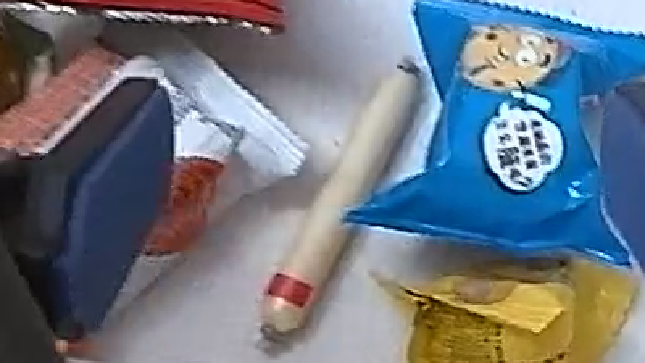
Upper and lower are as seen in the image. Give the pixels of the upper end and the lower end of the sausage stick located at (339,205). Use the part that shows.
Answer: (411,65) and (266,344)
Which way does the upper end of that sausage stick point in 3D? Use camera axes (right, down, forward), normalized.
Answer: x=0.44, y=-0.83, z=0.34
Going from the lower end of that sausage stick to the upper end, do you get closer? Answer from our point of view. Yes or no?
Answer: no
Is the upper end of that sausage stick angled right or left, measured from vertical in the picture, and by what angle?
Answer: 28 deg right
